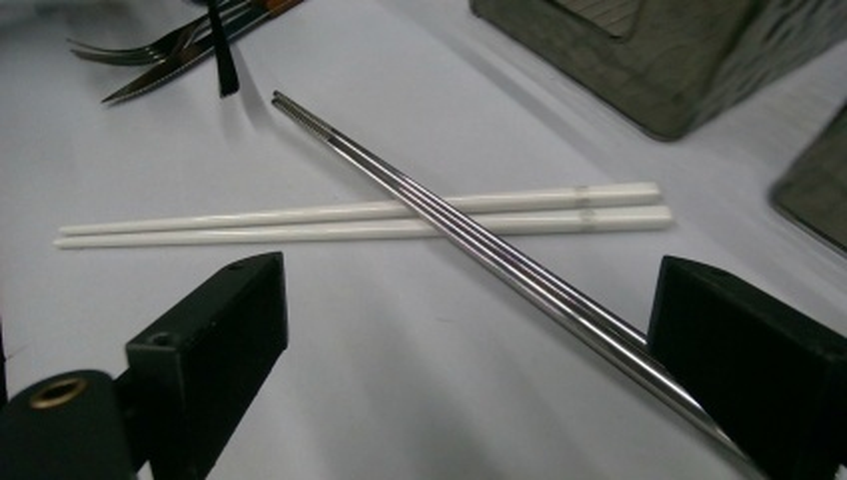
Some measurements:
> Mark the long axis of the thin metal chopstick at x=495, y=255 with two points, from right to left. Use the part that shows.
x=767, y=455 and x=274, y=93
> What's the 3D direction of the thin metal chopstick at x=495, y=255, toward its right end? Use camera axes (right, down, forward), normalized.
x=0.71, y=0.56, z=-0.44
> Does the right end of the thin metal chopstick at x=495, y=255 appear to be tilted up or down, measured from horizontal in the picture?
Down.
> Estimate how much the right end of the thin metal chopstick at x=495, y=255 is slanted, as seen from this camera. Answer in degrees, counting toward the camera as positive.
25
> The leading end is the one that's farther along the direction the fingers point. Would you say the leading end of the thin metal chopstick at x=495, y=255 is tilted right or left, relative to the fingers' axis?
Left.
